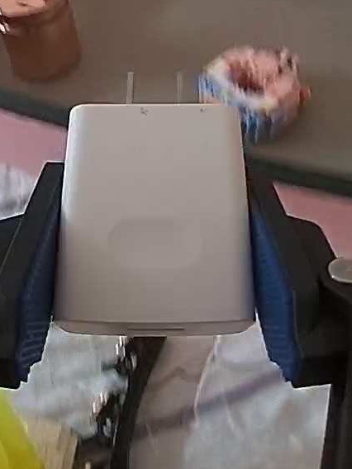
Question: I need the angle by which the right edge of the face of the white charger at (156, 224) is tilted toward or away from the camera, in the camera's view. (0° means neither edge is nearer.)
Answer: 0°.

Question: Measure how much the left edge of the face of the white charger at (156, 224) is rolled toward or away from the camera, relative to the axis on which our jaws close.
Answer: Away from the camera by 1°.

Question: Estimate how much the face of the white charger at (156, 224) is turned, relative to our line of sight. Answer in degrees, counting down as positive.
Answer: -19

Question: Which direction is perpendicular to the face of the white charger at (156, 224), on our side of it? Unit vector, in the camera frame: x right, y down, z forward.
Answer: (0.03, -0.31, -0.95)

